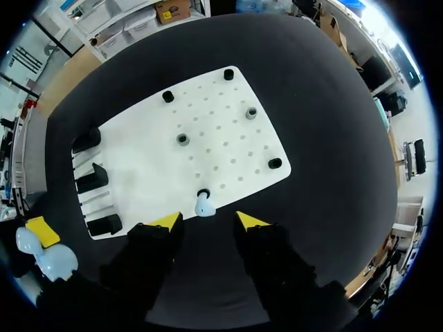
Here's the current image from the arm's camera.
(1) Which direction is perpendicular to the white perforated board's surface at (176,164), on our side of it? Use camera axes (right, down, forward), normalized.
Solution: [0.02, -0.09, -1.00]
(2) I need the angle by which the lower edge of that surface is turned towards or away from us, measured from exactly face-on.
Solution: 6 deg towards
